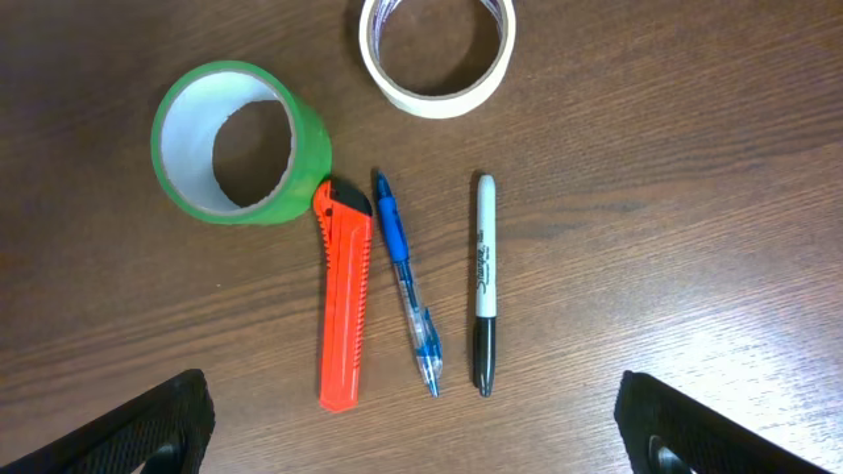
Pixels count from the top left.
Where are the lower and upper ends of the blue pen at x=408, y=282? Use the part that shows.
x=440, y=395 and x=377, y=173

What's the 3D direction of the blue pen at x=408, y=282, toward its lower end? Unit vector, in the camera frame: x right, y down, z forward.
(0.27, 0.96, 0.05)

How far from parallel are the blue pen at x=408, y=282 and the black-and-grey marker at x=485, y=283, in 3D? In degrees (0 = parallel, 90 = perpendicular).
16°

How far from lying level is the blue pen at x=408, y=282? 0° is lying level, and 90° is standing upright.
3°

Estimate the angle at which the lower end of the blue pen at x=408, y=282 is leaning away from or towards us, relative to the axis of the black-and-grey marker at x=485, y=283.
0°

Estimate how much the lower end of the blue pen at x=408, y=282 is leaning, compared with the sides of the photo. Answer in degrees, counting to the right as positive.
16

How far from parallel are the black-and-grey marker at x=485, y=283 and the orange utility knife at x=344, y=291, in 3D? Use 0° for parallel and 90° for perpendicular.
4°

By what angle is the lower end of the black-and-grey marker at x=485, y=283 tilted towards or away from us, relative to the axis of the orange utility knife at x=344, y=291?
towards us by 3°

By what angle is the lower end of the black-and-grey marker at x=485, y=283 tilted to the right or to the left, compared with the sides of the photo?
to the left by 1°

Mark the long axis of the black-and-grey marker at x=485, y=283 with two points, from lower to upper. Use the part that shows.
x=483, y=396 and x=487, y=175

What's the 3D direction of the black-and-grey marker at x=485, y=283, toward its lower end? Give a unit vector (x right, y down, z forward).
(-0.01, 1.00, 0.03)

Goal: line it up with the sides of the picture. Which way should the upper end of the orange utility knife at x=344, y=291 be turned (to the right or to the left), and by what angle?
turn it to the left by 2°

